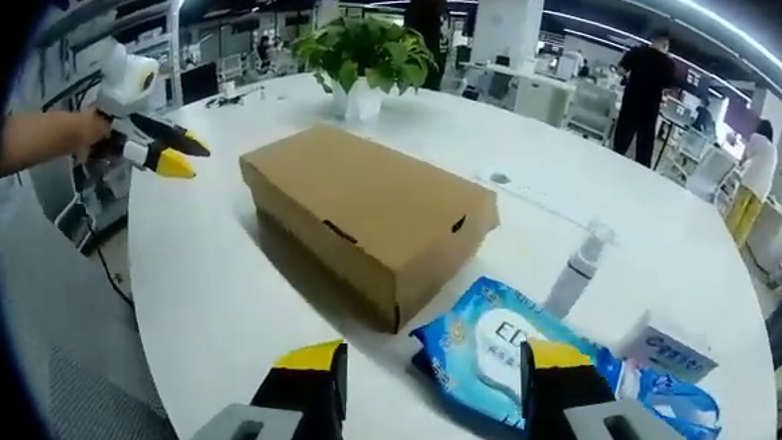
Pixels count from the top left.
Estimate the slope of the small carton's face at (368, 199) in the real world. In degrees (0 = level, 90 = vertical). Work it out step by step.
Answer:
Normal (right, down, forward): x=-0.01, y=-0.78, z=-0.63
Up: x=0.02, y=-0.80, z=-0.60
Result: 2 deg
